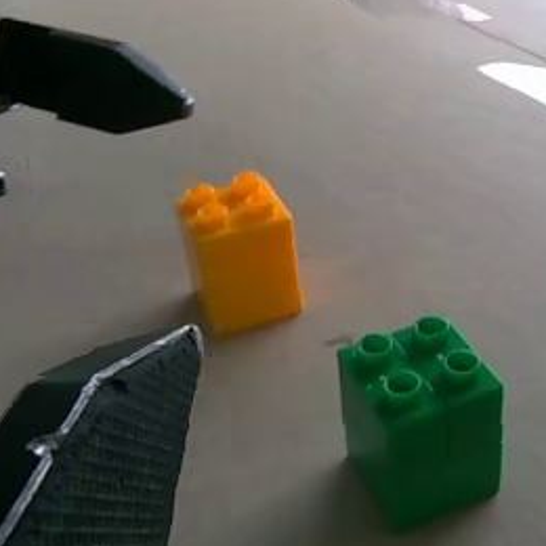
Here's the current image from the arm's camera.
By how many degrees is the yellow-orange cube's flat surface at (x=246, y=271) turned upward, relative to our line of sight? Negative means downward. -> -32
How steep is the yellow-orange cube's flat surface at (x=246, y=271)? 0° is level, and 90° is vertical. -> 89°.
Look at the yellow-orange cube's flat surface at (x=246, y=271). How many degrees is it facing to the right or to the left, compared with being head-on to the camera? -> To the right by 15°.
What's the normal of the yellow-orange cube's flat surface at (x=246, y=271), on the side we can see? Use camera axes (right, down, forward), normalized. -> x=0.25, y=0.52, z=-0.81
